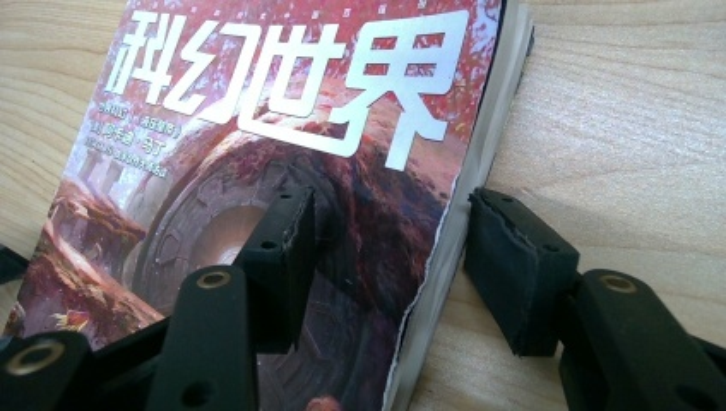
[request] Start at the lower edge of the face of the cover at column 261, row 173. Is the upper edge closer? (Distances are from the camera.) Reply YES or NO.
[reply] NO
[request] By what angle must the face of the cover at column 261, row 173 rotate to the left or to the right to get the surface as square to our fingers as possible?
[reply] Turn it 28 degrees right.
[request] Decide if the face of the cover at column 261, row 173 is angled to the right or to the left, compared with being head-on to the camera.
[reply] Left.
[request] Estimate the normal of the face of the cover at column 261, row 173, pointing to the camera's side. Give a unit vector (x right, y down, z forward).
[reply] x=-0.42, y=-0.15, z=-0.90
